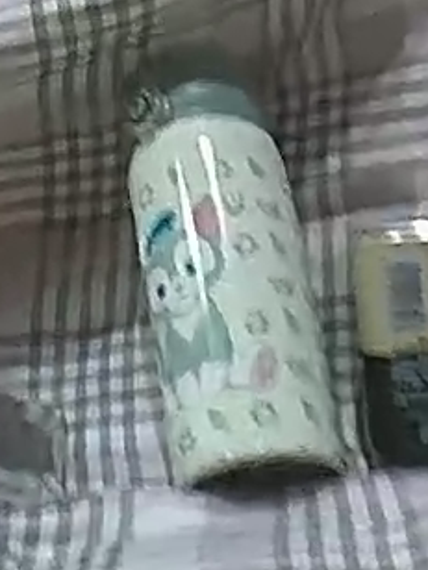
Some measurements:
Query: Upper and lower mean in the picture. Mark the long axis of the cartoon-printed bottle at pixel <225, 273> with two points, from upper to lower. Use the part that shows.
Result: <178, 66> and <268, 482>
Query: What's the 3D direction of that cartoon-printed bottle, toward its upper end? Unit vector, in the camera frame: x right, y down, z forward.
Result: (-0.17, -0.85, 0.49)
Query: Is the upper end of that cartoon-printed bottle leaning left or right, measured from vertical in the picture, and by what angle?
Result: 12 deg left
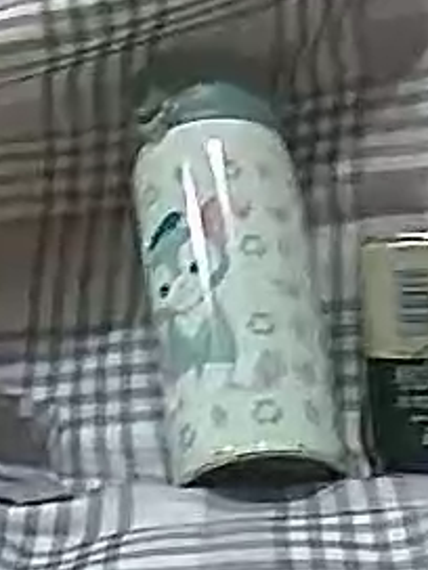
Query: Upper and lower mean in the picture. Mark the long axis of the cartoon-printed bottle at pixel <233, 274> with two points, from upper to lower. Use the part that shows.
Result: <193, 63> and <268, 487>
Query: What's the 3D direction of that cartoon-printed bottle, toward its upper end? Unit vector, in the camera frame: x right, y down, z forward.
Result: (-0.13, -0.86, 0.50)
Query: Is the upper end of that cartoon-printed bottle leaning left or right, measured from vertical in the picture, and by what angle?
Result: 10 deg left
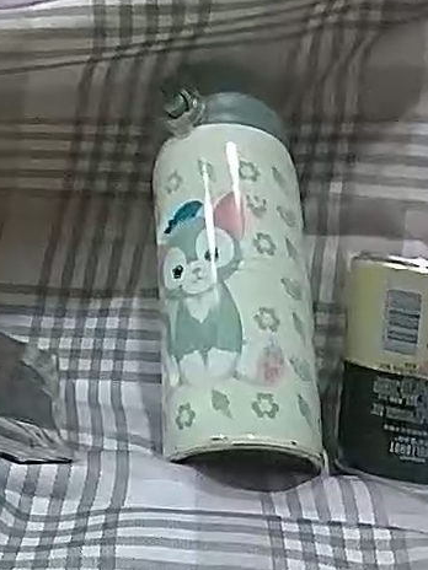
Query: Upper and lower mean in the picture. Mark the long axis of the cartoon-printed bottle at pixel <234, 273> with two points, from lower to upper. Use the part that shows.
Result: <248, 484> and <210, 65>
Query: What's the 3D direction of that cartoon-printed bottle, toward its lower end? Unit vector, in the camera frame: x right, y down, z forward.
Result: (0.04, 0.88, -0.47)
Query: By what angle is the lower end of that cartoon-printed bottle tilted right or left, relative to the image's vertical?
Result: 5 deg right
